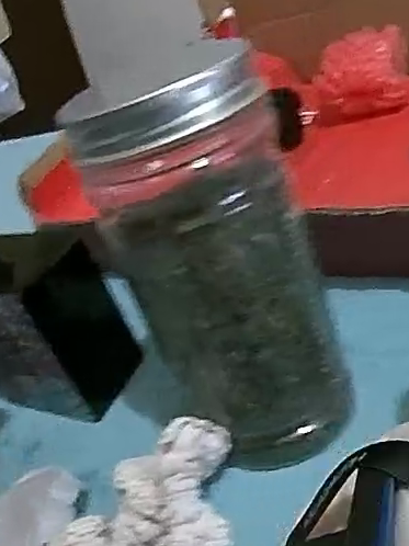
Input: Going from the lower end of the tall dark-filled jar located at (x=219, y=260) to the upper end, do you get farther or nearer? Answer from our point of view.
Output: Nearer
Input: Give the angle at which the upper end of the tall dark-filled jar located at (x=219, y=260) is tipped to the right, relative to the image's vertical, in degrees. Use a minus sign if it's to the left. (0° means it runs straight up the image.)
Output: -21
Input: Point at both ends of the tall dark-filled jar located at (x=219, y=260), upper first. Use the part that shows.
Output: (x=149, y=61) and (x=300, y=457)
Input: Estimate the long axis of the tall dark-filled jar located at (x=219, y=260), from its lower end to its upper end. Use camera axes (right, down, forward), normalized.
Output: x=-0.34, y=-0.82, z=-0.46
